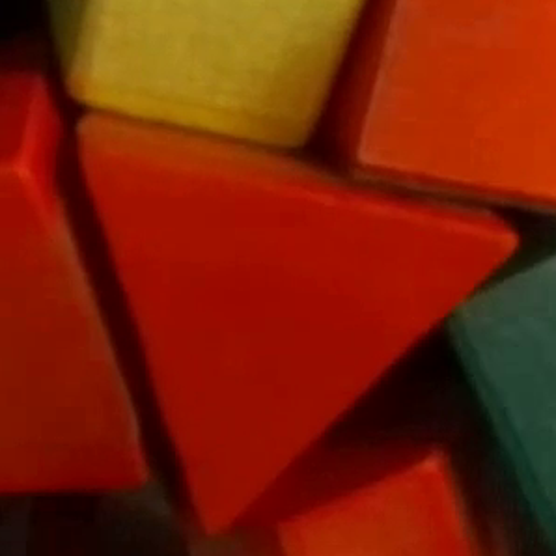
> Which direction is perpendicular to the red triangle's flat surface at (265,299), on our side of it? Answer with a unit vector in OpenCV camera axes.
x=0.11, y=0.38, z=-0.92
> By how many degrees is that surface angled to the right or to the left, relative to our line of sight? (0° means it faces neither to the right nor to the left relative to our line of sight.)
Right by 7°.
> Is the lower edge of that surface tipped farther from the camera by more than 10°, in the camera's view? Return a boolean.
True
